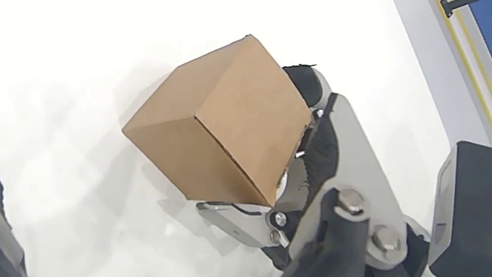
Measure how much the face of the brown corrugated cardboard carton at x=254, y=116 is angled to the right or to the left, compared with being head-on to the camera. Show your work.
Normal (right, down, forward): (0.70, -0.12, -0.70)
Result: To the right by 46°
